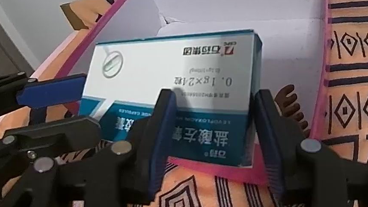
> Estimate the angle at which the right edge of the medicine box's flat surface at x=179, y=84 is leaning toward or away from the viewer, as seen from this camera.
Toward the viewer by 32°
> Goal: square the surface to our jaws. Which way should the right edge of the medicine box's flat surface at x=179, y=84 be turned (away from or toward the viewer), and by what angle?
Turn it away from the viewer by 25°
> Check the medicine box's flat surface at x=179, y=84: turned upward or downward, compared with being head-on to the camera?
Upward
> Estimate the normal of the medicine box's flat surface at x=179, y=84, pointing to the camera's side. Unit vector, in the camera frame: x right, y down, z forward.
(-0.50, -0.20, -0.84)
